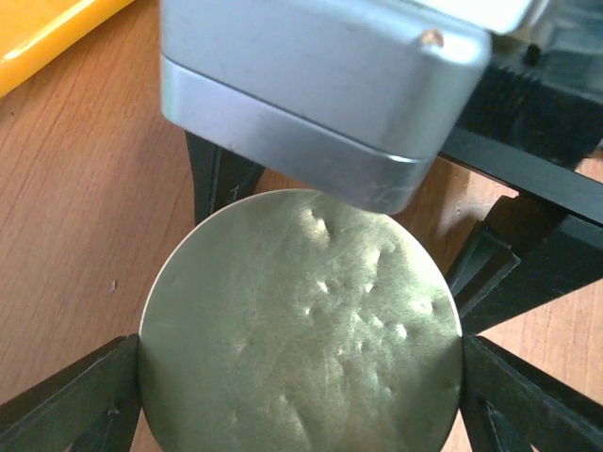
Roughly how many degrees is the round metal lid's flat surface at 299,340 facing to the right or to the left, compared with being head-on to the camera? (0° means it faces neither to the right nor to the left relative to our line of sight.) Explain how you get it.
Normal (right, down, forward): [-0.02, -0.25, -0.97]
Result: 2° left.
